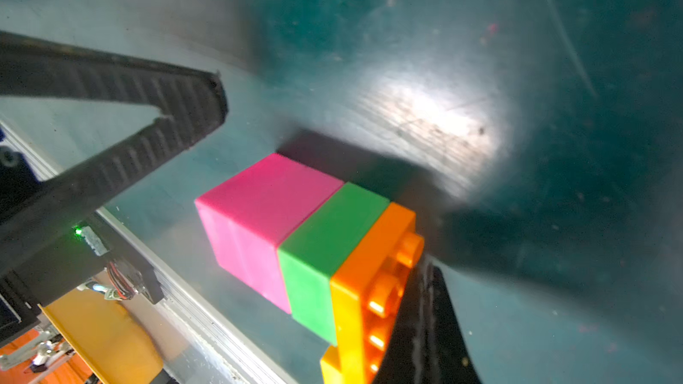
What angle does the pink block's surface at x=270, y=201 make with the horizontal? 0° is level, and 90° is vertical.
88°

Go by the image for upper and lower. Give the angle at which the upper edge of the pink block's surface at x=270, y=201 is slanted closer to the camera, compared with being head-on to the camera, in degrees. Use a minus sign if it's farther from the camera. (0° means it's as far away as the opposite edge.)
-49

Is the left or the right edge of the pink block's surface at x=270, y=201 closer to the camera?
right

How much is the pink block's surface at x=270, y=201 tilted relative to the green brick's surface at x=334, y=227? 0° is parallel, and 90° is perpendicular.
2°

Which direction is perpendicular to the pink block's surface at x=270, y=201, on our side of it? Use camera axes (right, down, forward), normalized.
[-0.08, -0.75, -0.66]

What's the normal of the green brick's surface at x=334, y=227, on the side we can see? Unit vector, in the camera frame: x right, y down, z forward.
[-0.09, -0.77, -0.64]

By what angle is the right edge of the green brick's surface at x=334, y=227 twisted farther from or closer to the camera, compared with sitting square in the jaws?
farther by 2°

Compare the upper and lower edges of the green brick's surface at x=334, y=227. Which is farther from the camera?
upper

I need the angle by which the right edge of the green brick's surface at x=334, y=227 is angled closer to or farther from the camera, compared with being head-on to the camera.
closer by 9°

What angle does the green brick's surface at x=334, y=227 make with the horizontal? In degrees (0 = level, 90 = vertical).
89°

